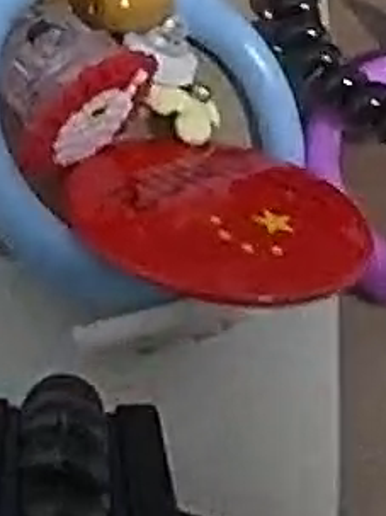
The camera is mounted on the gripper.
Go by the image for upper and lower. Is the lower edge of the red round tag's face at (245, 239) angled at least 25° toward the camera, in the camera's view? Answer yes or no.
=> yes
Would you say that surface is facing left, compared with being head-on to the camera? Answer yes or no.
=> no
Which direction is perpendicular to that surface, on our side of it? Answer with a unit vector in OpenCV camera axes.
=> [0.18, -0.73, -0.65]
